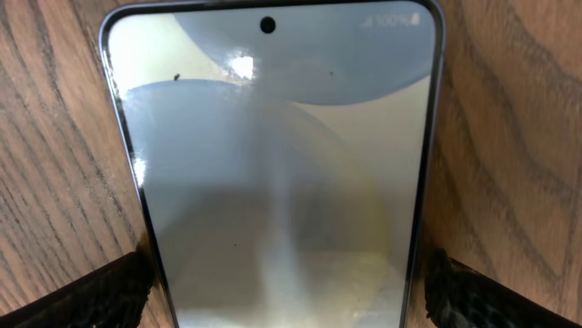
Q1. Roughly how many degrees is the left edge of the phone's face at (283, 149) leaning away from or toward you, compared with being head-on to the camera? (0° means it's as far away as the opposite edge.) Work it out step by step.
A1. Normal (right, down, forward): (0.00, 0.39, -0.92)
Result: Away by 2 deg

